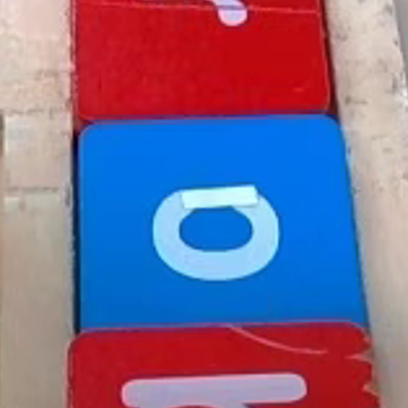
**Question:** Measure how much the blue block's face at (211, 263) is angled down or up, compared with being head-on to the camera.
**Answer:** Up by 28 degrees.

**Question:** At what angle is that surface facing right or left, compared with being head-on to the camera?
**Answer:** Right by 4 degrees.

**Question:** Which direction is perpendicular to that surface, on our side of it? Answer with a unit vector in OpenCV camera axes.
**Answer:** x=0.06, y=-0.52, z=-0.85

